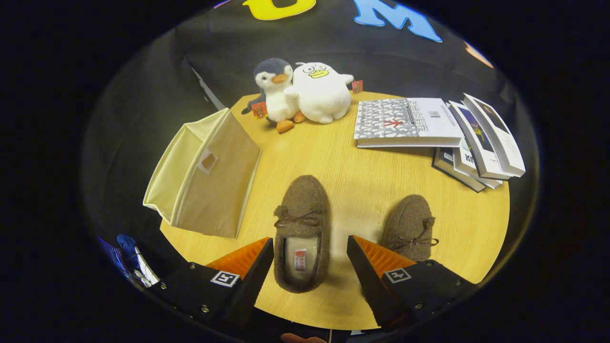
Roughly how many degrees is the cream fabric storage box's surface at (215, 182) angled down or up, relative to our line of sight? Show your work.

Normal (right, down, forward): [0.97, 0.05, -0.24]
Result: 6° down

